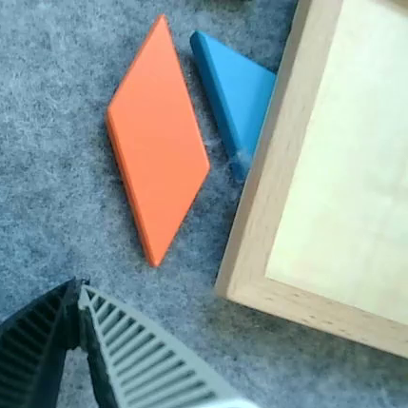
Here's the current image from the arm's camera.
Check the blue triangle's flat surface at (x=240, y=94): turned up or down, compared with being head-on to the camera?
up
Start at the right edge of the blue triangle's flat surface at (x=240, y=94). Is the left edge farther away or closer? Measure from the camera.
closer
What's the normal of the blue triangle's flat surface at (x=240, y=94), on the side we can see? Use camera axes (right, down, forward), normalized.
(0.40, -0.07, -0.92)
